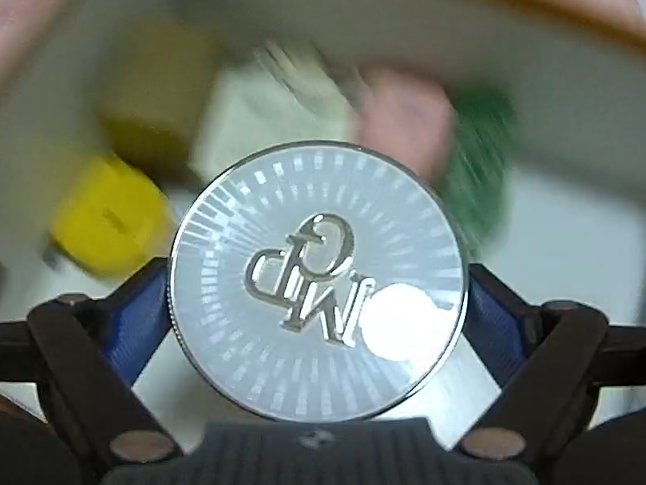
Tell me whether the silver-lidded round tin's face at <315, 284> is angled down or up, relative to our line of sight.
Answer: Up.
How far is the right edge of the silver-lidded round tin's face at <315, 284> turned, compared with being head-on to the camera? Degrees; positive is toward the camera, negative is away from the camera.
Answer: 2
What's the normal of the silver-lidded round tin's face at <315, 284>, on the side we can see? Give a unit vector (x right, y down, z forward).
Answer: (-0.01, -0.26, -0.97)
